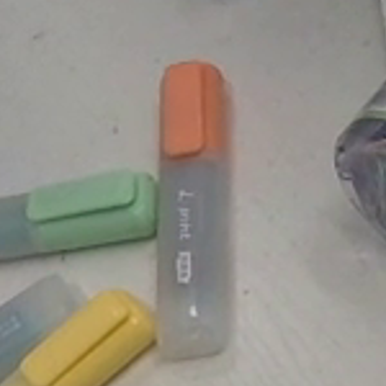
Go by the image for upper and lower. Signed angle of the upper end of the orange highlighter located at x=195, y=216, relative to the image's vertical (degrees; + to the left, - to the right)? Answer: 0
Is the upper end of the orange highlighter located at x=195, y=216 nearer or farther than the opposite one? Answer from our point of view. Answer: farther
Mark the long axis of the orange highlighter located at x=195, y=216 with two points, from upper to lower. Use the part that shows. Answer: x=195, y=62 and x=195, y=359
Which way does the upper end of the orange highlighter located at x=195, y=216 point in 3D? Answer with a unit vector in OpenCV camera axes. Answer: [0.02, -0.80, 0.60]
